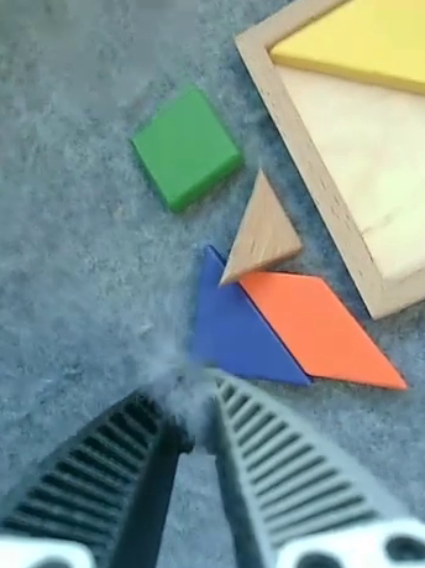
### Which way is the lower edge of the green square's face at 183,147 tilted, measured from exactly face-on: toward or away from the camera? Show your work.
Normal (right, down, forward): (-0.33, -0.11, -0.94)
Result: Toward the camera.

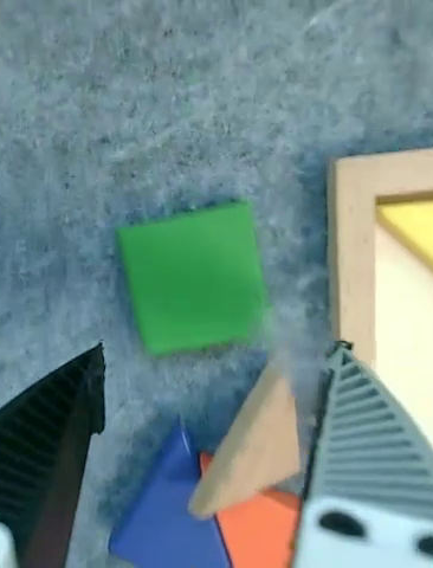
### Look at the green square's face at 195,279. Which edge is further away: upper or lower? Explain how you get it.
Normal (right, down, forward): (0.08, 0.21, -0.97)
Result: The lower edge.

